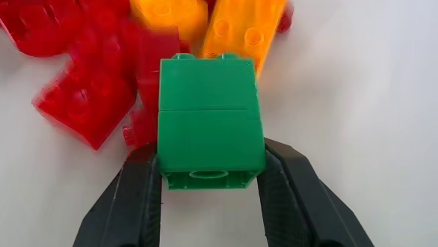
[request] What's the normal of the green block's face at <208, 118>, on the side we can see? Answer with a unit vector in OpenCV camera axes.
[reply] x=0.04, y=-0.38, z=-0.92
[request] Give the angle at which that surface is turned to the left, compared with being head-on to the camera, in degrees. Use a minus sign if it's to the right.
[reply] 0
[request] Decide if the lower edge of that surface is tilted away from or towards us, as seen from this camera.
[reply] towards
